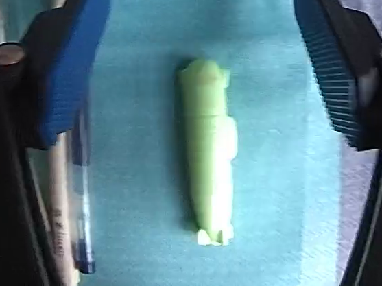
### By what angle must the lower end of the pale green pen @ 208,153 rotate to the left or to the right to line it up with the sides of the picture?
turn it 4° to the left

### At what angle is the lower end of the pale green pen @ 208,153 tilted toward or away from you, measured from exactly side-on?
9° away from me

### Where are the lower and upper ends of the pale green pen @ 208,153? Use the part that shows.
214,246 and 202,57

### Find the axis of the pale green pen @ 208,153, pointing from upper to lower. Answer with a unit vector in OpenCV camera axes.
(0.05, 0.99, 0.13)

